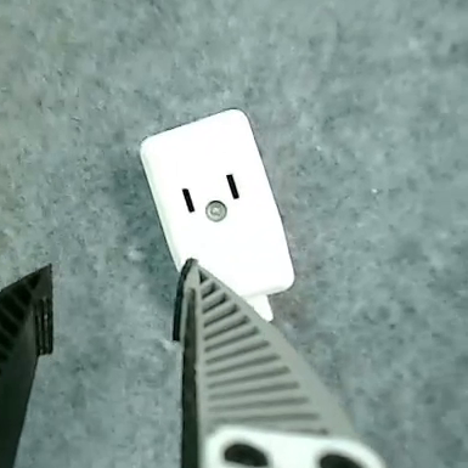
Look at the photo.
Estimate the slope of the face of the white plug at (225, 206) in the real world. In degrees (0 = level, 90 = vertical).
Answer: 1°
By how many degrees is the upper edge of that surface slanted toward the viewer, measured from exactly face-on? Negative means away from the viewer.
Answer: 0
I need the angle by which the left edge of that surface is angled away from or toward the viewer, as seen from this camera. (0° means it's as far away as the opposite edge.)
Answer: 2° away
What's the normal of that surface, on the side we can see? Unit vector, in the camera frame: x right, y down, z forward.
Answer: x=-0.02, y=0.05, z=-1.00
